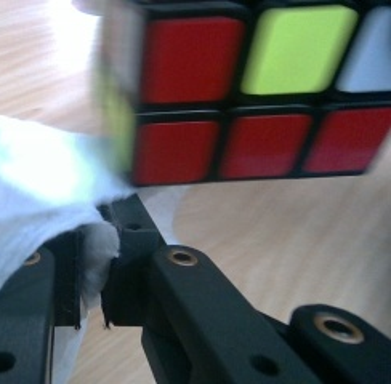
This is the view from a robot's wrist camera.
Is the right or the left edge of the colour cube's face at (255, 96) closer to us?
the left edge
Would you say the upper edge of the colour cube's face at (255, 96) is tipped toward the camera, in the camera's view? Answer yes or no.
yes
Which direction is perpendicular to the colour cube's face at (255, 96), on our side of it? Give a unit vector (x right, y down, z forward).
(0.32, 0.59, -0.74)
